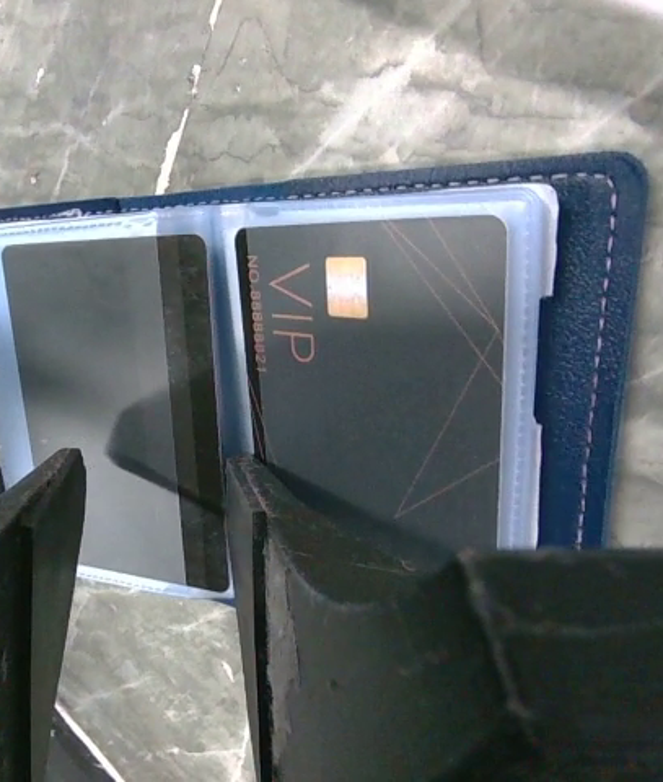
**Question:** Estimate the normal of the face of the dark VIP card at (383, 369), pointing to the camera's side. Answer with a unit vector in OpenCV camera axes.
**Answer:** x=-0.43, y=0.28, z=-0.86

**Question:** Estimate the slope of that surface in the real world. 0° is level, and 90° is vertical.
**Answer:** 2 deg.

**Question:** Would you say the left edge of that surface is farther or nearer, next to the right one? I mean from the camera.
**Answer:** Farther.

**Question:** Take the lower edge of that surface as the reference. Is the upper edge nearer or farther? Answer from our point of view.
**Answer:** Nearer.

